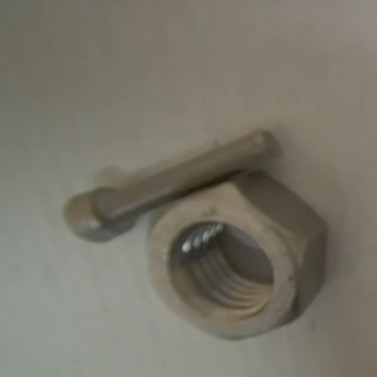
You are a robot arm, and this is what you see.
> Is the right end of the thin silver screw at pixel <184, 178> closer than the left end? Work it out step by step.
Ends: right <275, 139>; left <69, 228>
Axis, left to right (right, down, forward): [0.72, -0.38, -0.58]
Result: Yep
